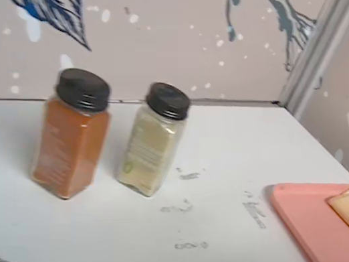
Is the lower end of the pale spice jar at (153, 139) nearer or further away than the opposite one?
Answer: Further away.
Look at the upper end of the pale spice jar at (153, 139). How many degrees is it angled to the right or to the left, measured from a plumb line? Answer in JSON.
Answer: {"direction": "left", "degrees": 1}
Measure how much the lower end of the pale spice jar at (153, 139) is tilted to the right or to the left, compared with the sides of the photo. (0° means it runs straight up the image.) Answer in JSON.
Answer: {"direction": "left", "degrees": 18}
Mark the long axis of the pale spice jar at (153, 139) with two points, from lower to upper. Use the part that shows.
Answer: (136, 192) and (171, 86)
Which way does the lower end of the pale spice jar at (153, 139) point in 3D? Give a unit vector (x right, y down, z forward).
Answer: (-0.33, 0.85, 0.42)
